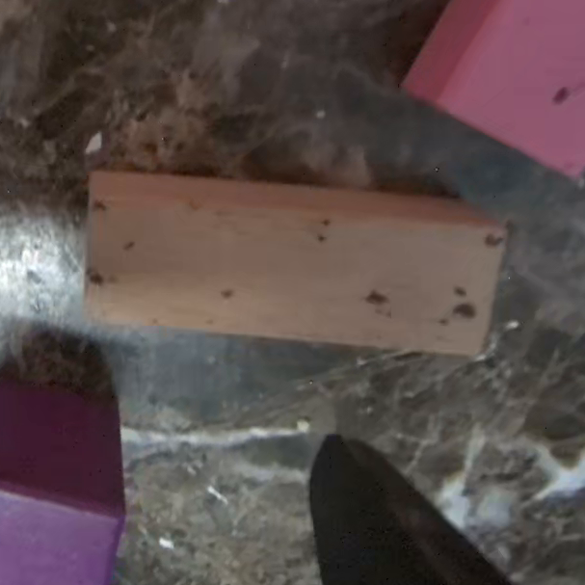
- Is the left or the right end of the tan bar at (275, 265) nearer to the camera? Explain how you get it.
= Ends: right (510, 290); left (83, 244)
Axis, left to right (right, down, forward): (0.94, 0.05, 0.33)
Result: left
